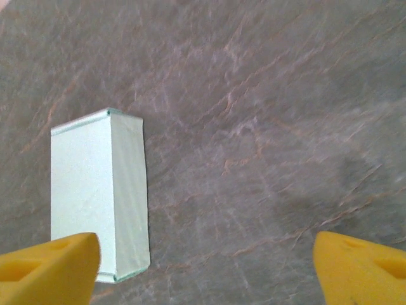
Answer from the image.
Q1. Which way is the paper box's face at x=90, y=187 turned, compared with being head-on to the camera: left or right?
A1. left

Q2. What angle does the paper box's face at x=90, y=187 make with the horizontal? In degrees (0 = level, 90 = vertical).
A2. 0 degrees

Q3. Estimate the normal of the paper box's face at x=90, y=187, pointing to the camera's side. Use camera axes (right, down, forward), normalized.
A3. x=-0.52, y=-0.08, z=-0.85

